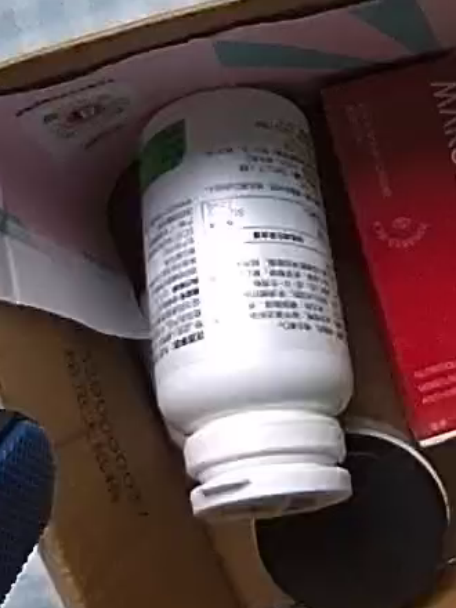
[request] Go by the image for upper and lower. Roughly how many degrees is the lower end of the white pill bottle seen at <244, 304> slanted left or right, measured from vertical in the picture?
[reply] 6° right
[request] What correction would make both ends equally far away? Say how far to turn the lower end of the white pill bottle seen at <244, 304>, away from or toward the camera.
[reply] Turn it 19° away from the camera
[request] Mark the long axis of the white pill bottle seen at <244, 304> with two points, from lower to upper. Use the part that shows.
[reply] <271, 519> and <226, 88>
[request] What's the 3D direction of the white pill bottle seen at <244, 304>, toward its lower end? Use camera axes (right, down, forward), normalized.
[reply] x=0.09, y=0.95, z=-0.31
